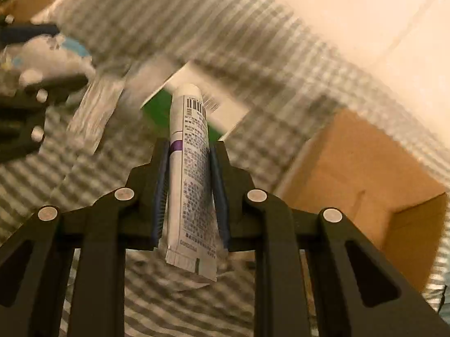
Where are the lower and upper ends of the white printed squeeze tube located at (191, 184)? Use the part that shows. (195, 281) and (187, 84)
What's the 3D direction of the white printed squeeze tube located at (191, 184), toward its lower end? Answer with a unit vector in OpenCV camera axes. (0.12, 0.85, -0.52)
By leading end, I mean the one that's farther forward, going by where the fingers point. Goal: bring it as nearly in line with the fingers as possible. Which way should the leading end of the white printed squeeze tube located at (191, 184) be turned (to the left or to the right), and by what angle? turn it right by 2°
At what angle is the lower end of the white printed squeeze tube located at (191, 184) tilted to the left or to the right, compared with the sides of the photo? right by 2°
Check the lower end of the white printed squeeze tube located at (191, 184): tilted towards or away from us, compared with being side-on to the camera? towards
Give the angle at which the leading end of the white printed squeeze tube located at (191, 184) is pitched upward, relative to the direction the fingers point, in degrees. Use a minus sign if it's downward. 23
